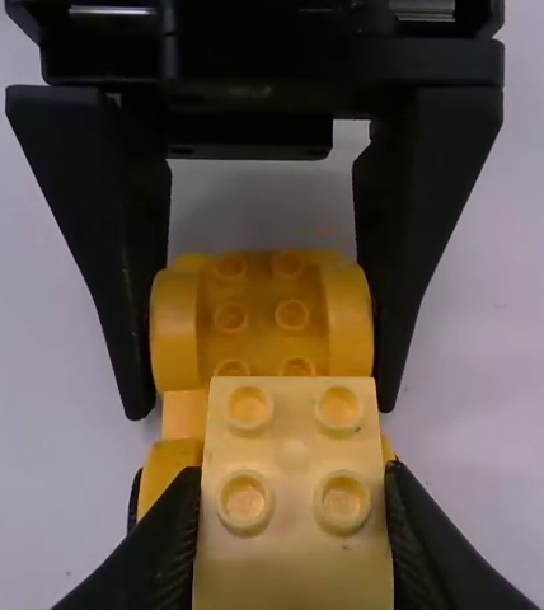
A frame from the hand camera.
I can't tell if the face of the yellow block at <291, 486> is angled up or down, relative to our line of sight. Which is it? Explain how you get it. Normal (right, down, forward): [-0.01, -0.51, -0.86]
Result: up
